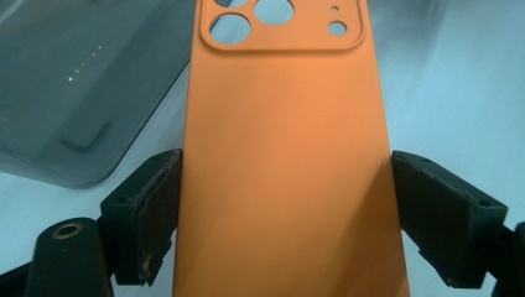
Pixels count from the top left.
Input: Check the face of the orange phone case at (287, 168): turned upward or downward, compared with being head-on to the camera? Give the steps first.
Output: Normal (right, down, forward): (0.01, -0.27, -0.96)
Result: up
